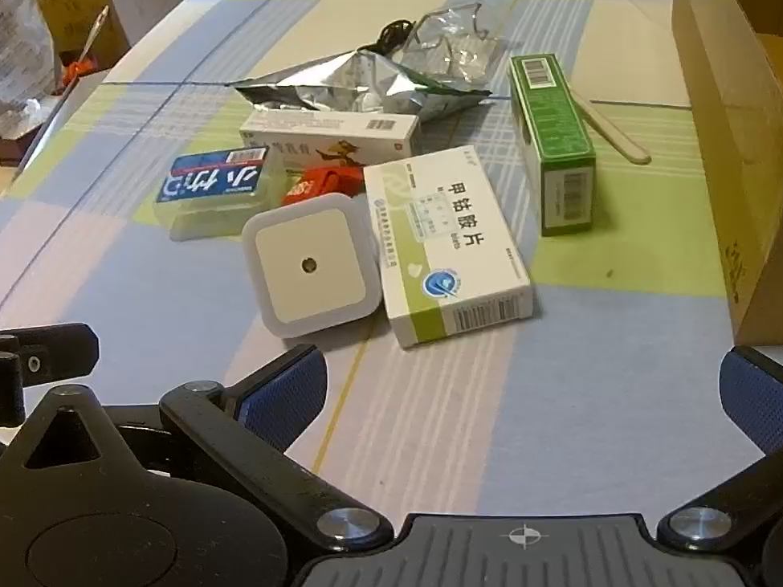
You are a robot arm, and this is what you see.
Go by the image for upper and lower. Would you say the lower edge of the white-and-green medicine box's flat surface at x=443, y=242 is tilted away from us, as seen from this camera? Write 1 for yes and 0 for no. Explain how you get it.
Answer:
Normal (right, down, forward): (-0.19, -0.62, -0.76)
Result: 0
